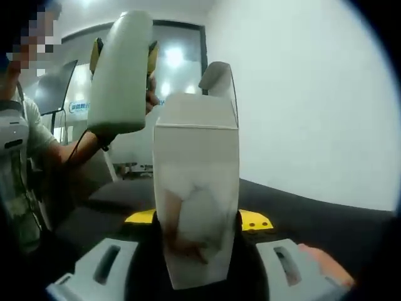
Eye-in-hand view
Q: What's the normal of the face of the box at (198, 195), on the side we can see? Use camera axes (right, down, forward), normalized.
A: x=0.17, y=-0.06, z=-0.98
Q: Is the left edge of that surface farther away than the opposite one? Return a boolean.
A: False
